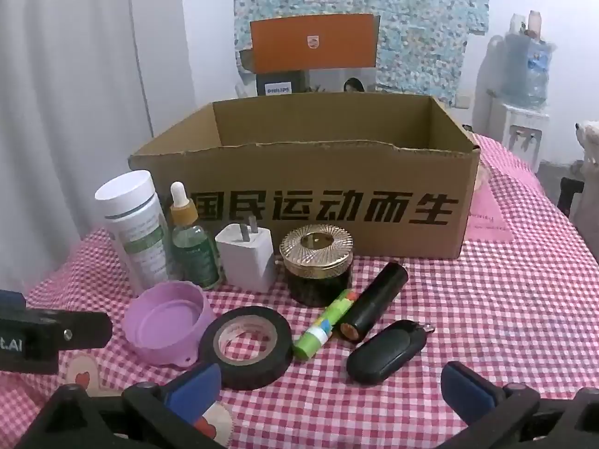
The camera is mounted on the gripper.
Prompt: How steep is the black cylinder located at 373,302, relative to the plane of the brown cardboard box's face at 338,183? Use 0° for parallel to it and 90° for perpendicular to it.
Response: 61°

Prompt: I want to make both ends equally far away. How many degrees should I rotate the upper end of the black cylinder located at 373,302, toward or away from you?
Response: turn it toward me by 37°

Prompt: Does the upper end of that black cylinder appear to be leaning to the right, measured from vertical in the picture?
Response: yes

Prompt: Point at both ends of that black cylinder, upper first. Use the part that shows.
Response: 401,265 and 345,338

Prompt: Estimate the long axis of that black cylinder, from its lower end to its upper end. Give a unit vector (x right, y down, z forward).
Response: (0.61, -0.51, 0.60)

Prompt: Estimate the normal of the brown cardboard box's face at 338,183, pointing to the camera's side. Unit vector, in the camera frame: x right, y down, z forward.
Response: (-0.15, 0.57, -0.81)

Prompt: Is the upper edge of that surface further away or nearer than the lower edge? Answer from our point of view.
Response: nearer

